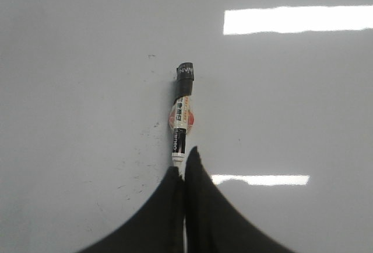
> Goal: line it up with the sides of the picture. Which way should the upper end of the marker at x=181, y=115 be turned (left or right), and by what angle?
turn it left by 6 deg
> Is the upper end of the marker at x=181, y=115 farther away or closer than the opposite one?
farther away
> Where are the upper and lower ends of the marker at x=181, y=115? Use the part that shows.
x=187, y=62 and x=176, y=167
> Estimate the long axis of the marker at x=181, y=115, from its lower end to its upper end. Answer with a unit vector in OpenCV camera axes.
x=0.09, y=-0.98, z=0.17
